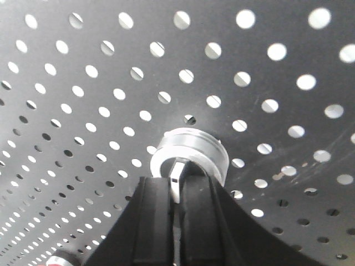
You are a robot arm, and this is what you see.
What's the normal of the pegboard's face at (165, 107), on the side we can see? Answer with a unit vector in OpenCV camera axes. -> (-0.29, 0.56, -0.78)
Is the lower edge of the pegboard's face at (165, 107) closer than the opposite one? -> no
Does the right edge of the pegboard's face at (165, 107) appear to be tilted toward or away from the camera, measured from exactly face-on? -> toward
